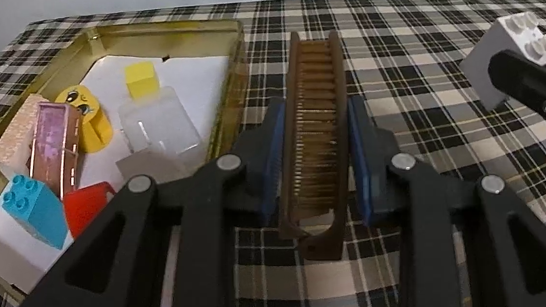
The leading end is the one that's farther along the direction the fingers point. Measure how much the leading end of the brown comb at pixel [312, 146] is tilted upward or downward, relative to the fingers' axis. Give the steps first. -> Ends: upper [316, 31]; lower [308, 260]
Axis, lower to upper (right, down, forward): x=0.09, y=-0.97, z=0.24
Fingers: x=0.12, y=-0.63, z=0.77
Result: 37° upward
